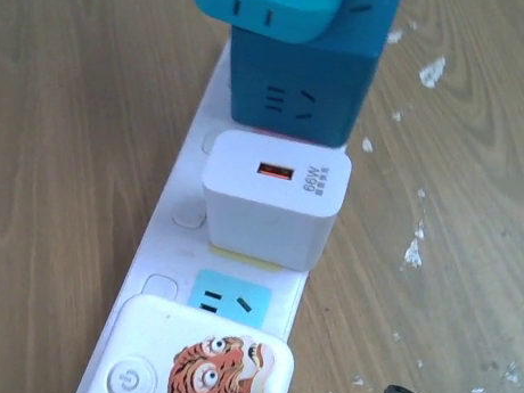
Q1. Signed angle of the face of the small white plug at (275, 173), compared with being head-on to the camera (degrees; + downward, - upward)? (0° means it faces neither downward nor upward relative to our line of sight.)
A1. -33

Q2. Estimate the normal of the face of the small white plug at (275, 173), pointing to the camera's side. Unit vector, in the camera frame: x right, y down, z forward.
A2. x=0.04, y=-0.50, z=-0.87

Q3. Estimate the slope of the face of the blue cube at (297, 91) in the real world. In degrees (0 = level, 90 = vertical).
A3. 89 degrees

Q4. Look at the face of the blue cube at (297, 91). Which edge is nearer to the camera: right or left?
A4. right

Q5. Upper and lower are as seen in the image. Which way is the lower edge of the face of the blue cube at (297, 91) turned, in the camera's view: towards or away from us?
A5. away

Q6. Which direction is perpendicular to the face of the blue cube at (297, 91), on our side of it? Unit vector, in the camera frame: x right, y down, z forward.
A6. x=-0.28, y=0.84, z=-0.46

